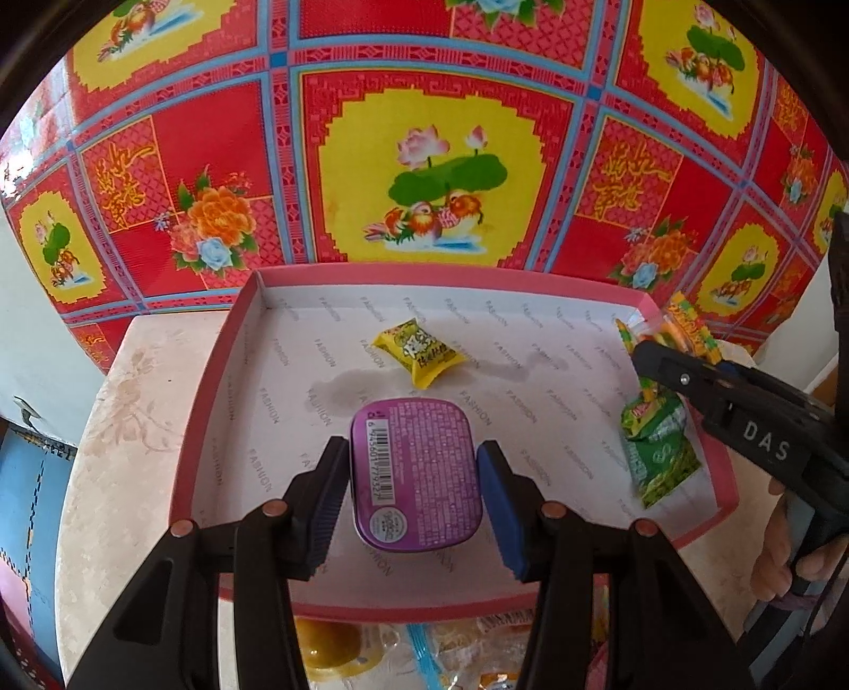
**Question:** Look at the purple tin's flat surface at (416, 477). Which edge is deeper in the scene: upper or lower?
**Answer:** The upper edge.

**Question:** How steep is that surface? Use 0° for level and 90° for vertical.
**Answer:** 2 deg.

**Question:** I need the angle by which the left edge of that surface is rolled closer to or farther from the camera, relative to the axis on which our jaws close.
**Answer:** Closer to the camera by 2 deg.

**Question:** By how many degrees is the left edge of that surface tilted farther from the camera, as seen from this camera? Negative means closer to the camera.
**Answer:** -4

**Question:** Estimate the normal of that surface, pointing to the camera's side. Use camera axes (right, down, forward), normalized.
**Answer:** x=0.09, y=-0.56, z=-0.82

